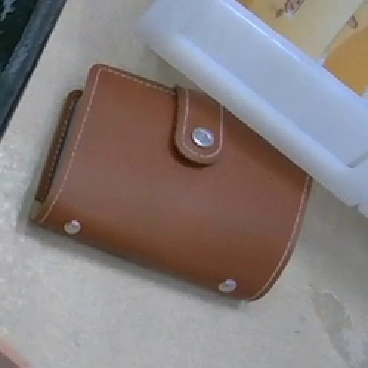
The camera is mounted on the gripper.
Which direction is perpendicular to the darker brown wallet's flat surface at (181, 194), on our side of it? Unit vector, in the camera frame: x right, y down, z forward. [0.52, -0.31, -0.80]
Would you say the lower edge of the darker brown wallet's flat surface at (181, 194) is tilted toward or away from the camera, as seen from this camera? toward the camera
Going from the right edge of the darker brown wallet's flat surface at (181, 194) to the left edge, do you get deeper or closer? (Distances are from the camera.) closer
